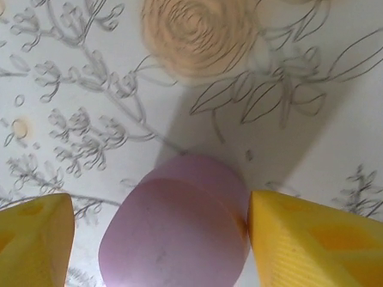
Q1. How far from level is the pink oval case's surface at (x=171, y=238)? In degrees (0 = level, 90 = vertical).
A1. 9 deg

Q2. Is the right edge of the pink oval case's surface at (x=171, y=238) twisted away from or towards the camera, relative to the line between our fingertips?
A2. towards

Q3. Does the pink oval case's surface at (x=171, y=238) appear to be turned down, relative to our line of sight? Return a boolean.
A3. true

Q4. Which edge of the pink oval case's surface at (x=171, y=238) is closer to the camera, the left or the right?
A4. right

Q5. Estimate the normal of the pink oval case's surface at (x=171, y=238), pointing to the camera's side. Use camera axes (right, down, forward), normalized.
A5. (-0.25, 0.23, -0.94)

